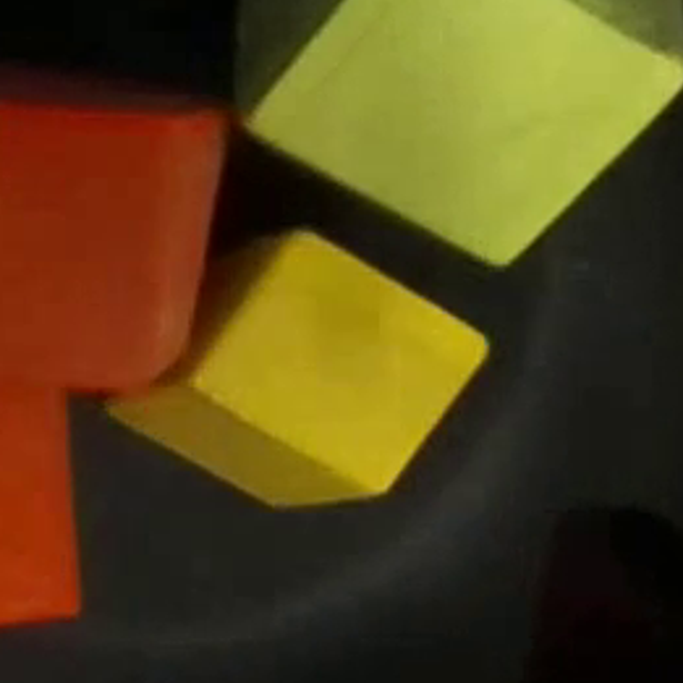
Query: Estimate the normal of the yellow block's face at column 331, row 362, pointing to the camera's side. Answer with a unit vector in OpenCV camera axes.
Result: (0.43, 0.17, -0.89)
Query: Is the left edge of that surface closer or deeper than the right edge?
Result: closer
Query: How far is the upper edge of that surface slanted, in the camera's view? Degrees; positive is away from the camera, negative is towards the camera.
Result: -11
